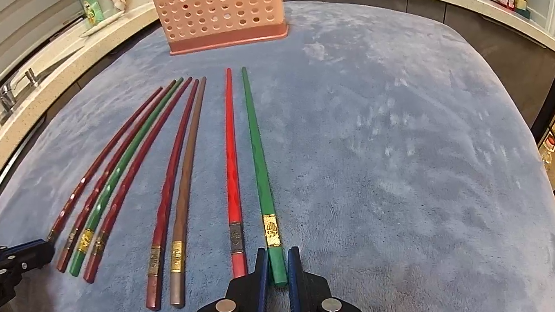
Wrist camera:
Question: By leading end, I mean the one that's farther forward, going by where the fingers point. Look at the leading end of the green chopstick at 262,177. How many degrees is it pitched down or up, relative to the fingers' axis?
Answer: Up by 39 degrees

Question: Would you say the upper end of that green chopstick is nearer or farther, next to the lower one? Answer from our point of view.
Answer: Farther

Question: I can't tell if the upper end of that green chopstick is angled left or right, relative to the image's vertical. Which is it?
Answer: Left

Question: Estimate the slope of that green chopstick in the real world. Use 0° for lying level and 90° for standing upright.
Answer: 1 degree

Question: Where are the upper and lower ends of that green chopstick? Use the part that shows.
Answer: 244,67 and 282,287

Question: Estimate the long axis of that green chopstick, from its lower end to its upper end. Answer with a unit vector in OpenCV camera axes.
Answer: x=-0.17, y=-0.70, z=0.70

